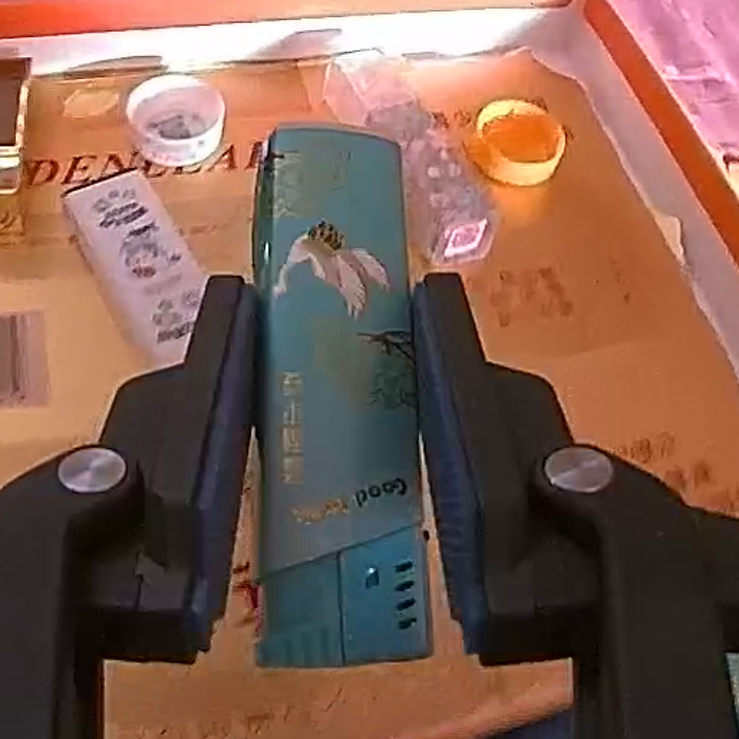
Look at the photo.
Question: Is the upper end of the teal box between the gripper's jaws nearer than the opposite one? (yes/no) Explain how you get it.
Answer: Ends: upper (x=332, y=126); lower (x=346, y=666)
Axis, lower to upper (right, down, forward): [-0.04, -0.97, 0.24]
Result: no

